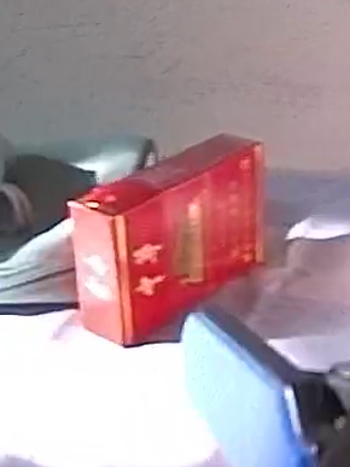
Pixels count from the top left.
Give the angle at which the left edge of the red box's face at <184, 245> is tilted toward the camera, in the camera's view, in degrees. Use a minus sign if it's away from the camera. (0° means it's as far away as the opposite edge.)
50
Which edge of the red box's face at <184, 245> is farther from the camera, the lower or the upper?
Lower
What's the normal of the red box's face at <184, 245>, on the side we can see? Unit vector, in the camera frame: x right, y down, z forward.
(0.73, 0.25, -0.64)
